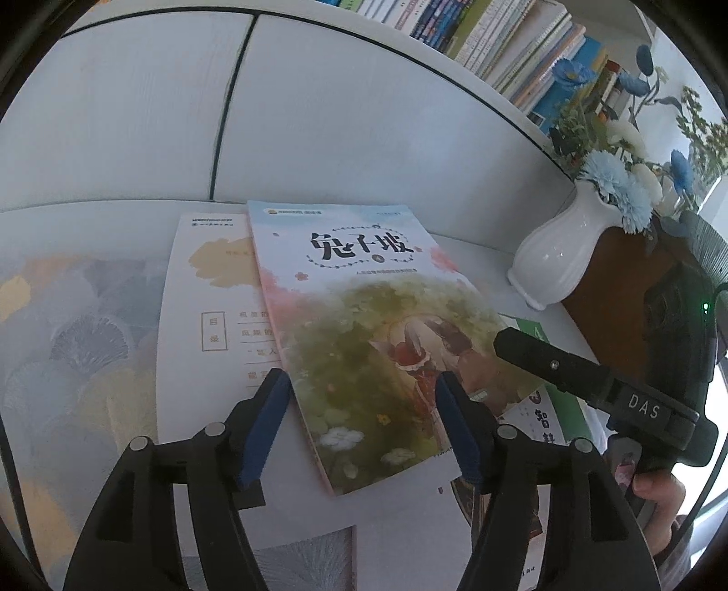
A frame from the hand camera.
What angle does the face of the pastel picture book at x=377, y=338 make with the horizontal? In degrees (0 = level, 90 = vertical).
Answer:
6°
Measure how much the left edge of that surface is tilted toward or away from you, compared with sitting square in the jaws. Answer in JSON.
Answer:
{"direction": "toward", "degrees": 15}
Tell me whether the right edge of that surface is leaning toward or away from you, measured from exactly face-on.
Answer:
away
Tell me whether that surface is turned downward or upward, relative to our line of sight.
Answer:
up
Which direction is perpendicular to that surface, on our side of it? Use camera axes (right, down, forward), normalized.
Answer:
(0.28, -0.69, -0.67)
